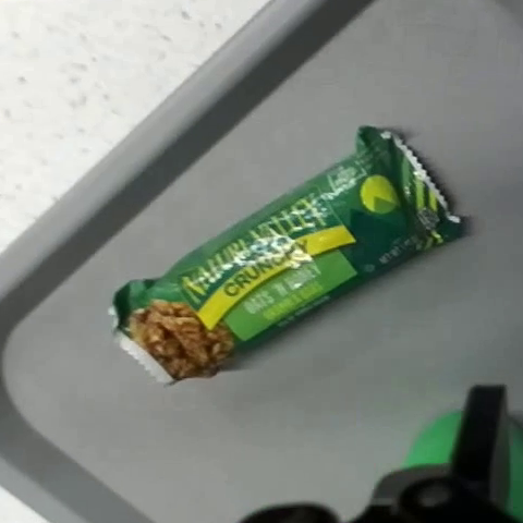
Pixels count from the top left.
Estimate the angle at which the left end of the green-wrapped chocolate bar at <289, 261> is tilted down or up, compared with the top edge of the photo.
31° down
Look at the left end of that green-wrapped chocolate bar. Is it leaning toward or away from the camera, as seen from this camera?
away from the camera
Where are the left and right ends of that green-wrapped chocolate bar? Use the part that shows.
<131, 357> and <431, 175>
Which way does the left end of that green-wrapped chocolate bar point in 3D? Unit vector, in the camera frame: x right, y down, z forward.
[-0.79, 0.52, 0.32]
